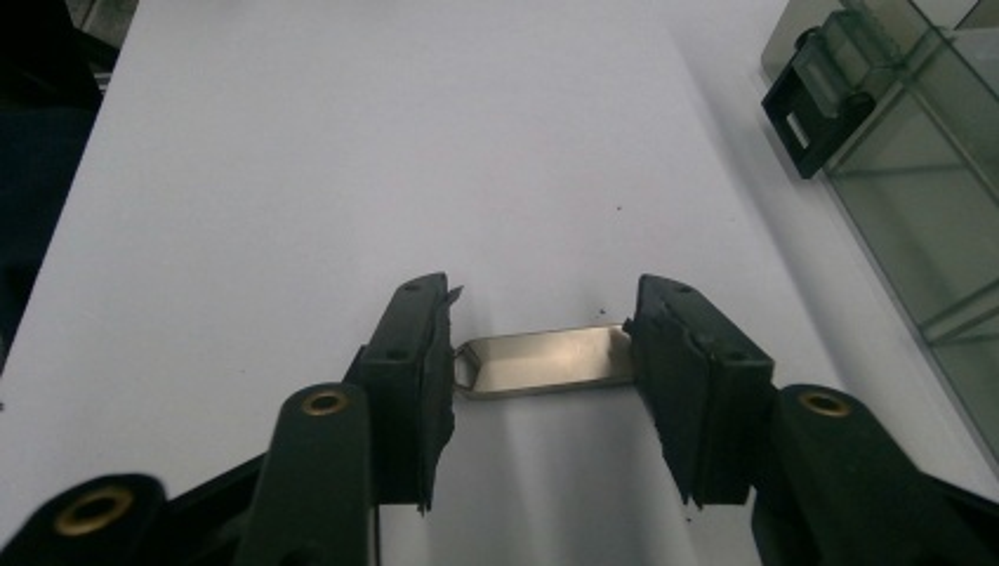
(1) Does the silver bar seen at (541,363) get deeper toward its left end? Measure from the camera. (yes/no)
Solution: no
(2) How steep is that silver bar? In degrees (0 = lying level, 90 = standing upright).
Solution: 2°
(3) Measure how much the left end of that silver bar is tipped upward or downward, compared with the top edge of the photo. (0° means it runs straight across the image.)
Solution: downward by 7°
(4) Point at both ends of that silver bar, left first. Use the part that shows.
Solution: (454,374) and (630,352)
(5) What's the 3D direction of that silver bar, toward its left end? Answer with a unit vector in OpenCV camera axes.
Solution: x=-0.99, y=0.10, z=-0.13
